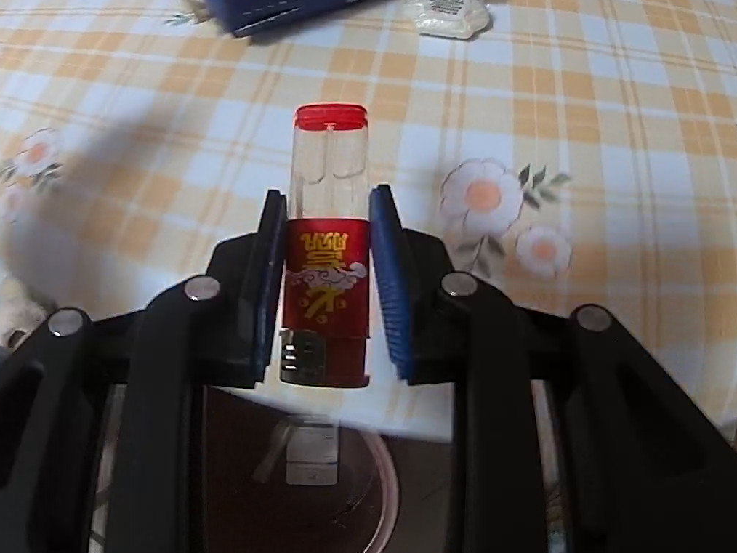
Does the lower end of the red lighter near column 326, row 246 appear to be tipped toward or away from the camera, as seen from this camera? Toward the camera
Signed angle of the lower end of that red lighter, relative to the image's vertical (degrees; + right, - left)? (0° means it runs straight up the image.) -2
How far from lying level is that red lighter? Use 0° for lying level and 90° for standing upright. 8 degrees
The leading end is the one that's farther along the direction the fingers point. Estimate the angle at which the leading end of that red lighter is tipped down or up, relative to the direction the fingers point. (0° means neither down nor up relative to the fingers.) Up by 43 degrees
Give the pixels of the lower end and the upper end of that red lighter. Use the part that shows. column 321, row 386 and column 331, row 103
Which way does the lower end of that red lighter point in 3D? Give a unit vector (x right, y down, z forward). [0.00, 0.99, -0.15]
